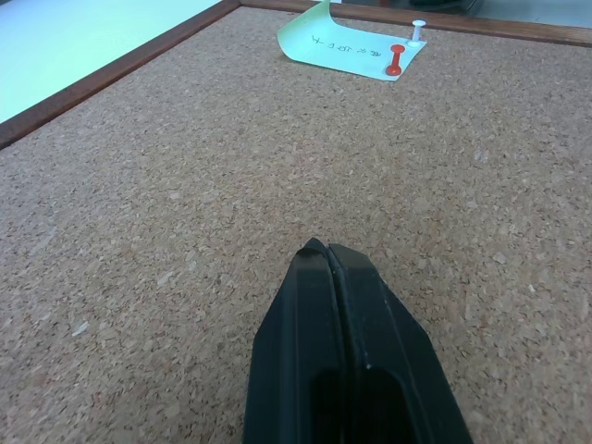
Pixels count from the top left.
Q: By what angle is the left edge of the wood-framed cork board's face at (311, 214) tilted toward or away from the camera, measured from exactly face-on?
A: away from the camera by 4°
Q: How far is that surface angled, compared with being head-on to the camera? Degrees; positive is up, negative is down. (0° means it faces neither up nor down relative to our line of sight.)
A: 42
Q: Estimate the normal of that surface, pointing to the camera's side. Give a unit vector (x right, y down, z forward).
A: [-0.08, -0.66, -0.75]
